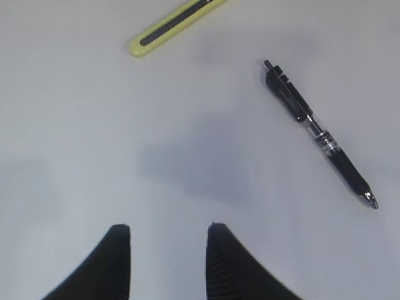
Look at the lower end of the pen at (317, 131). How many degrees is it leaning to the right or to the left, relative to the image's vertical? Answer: 38 degrees right
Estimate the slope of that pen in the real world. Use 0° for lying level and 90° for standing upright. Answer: 0 degrees
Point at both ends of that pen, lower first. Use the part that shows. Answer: (378, 208) and (263, 62)
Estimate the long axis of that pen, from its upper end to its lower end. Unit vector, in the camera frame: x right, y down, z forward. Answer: x=0.59, y=0.80, z=-0.04
